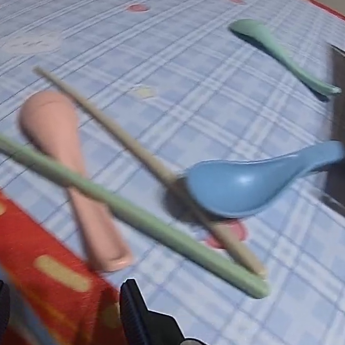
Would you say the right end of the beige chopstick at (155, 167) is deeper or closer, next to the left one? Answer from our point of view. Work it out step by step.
Ends: right (261, 280); left (37, 65)
Axis, left to right (right, down, forward): [0.67, 0.63, -0.40]
Result: Closer

